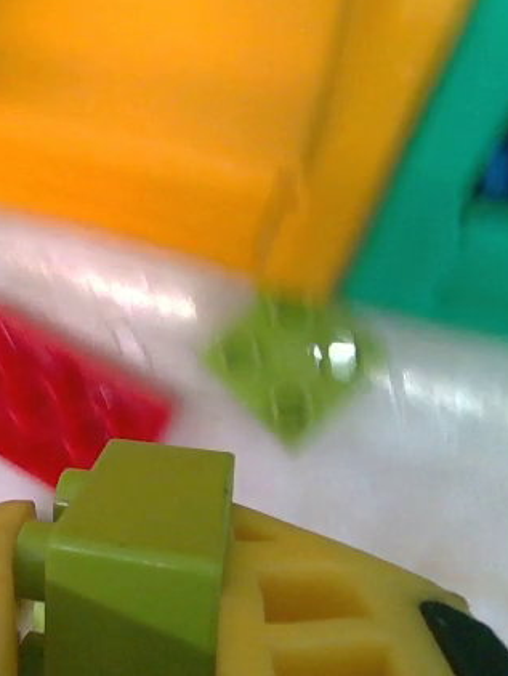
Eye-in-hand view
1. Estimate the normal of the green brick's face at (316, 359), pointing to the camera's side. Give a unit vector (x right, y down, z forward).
[0.00, 0.02, -1.00]
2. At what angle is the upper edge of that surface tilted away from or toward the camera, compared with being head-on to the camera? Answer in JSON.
{"direction": "toward", "degrees": 3}
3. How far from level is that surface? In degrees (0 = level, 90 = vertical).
3°.
